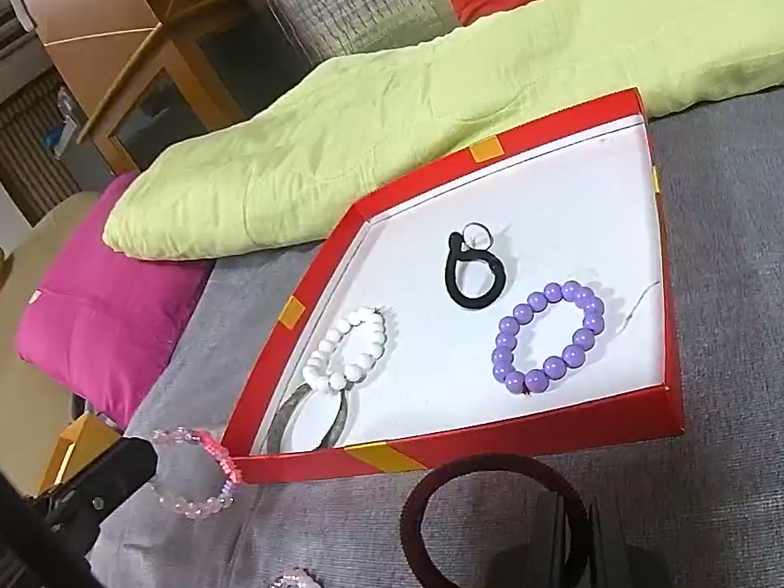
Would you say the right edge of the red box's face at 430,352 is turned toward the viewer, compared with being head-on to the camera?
yes

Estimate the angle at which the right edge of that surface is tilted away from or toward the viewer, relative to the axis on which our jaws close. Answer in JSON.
{"direction": "toward", "degrees": 22}

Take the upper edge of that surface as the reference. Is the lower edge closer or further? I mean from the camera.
closer

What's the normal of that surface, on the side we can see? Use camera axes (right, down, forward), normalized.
x=-0.57, y=-0.68, z=-0.45

